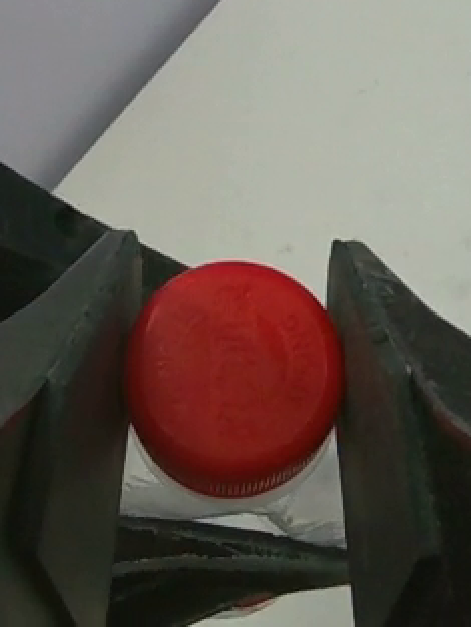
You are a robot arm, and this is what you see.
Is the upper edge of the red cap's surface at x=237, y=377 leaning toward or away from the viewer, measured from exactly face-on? away
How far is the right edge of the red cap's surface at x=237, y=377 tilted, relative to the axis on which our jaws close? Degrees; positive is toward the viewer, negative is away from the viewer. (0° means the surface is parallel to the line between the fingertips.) -1
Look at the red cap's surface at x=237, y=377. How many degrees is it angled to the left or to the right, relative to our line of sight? right by 1°
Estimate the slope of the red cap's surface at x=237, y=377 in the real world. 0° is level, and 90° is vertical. 24°
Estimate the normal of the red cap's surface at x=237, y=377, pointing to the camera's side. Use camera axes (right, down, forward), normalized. (0.01, -0.27, -0.96)
